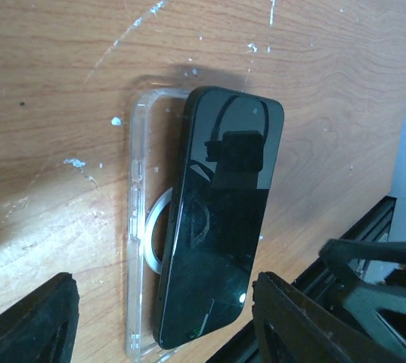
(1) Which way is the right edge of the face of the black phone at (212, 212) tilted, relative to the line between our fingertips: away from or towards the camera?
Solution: Away.
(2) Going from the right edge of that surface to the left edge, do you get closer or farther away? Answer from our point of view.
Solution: Closer.
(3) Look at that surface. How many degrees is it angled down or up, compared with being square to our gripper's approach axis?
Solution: Up by 7°.
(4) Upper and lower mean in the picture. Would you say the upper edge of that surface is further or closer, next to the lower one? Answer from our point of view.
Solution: Closer.
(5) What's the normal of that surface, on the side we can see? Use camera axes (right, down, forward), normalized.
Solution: [0.67, 0.24, -0.70]
